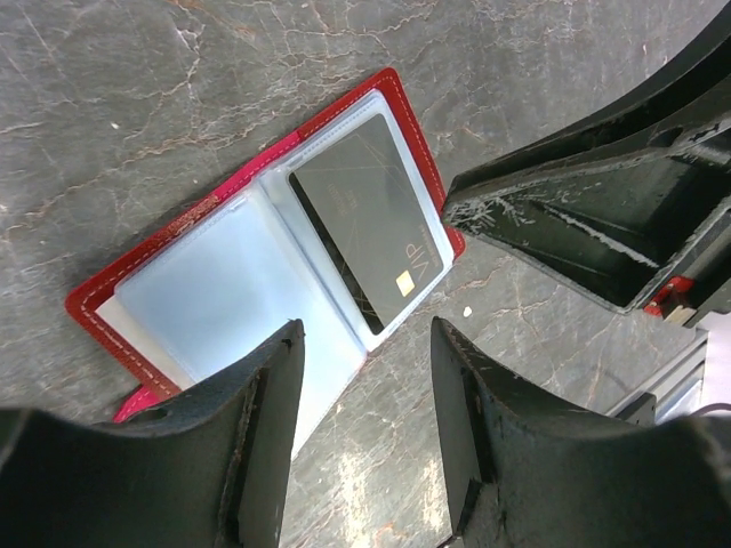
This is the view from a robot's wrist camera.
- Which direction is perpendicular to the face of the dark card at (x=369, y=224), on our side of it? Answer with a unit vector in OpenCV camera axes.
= (0.64, 0.15, -0.76)
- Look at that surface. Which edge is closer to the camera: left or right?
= left
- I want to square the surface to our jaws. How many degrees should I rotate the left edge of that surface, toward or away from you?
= turn it away from me by 40 degrees
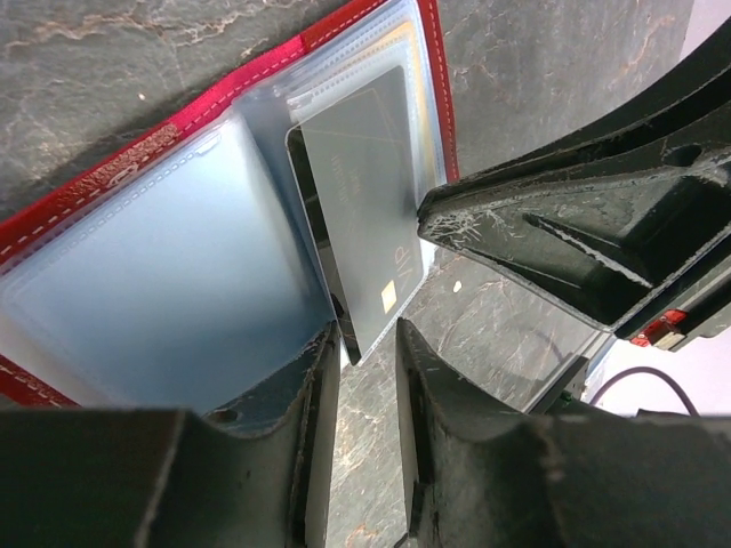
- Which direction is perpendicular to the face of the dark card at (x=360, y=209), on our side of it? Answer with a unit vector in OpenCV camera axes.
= (0.76, 0.26, -0.60)
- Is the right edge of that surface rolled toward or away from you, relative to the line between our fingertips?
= away
